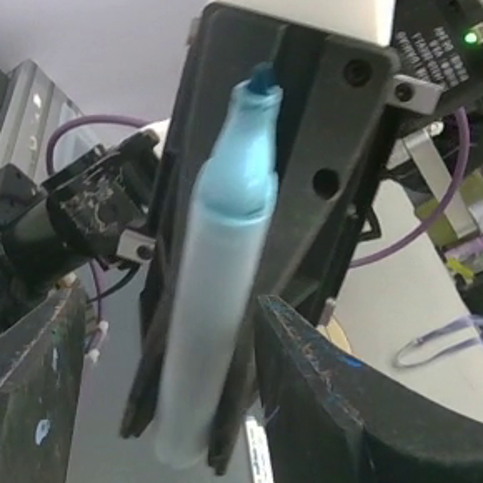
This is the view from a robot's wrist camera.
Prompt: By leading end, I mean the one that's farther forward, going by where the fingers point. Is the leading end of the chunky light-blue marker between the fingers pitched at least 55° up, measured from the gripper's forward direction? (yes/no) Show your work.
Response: Ends: upper (266,65); lower (172,466)
Axis, lower to upper (right, down, forward): [0.20, -0.82, -0.54]
Fingers: [-0.06, -0.78, 0.62]
Result: yes

